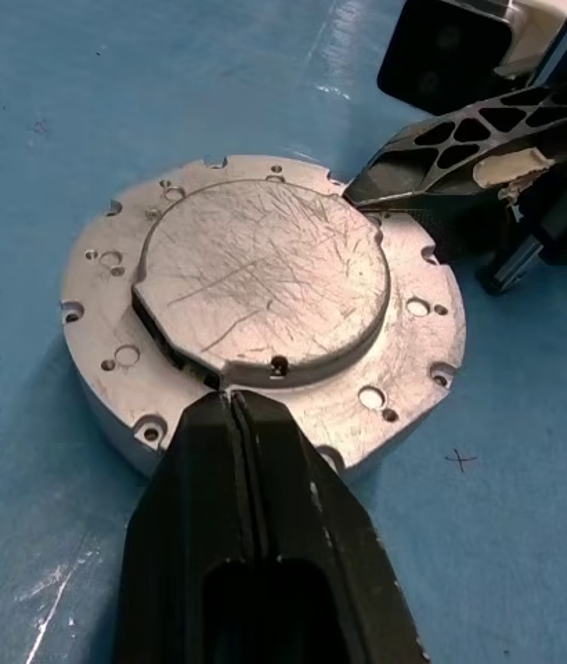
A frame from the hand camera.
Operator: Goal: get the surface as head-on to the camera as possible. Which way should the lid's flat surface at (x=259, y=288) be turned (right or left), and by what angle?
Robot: Turn it left by 15 deg
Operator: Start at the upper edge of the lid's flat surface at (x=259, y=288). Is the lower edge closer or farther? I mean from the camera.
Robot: Closer
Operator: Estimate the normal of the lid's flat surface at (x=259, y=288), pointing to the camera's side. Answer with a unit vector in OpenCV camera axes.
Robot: [0.24, -0.59, -0.77]
